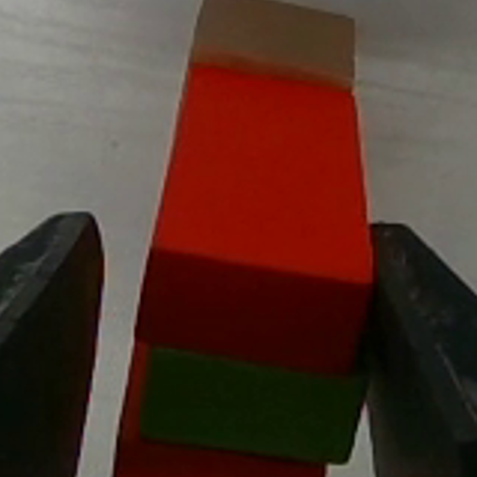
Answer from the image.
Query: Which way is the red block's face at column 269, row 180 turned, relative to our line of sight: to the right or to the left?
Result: Right.
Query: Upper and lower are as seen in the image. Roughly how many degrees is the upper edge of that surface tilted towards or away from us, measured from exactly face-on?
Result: Away by 61°.
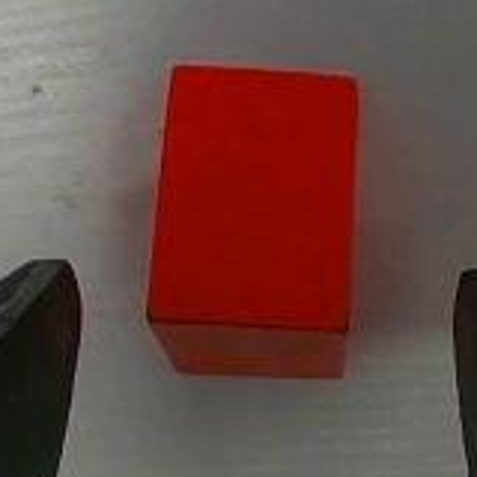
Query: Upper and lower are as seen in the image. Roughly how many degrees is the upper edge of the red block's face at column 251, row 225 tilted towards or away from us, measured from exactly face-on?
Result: Away by 13°.
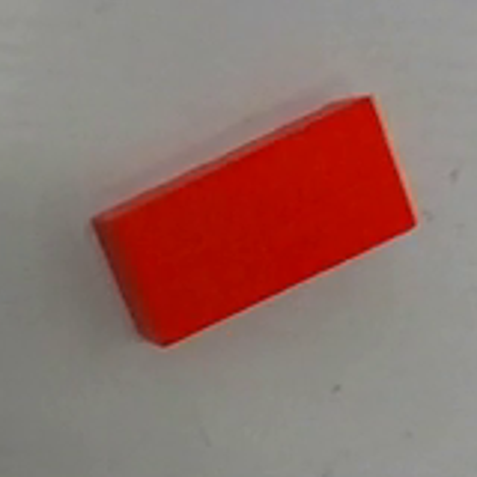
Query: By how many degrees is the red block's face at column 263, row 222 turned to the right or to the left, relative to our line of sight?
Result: Right by 23°.
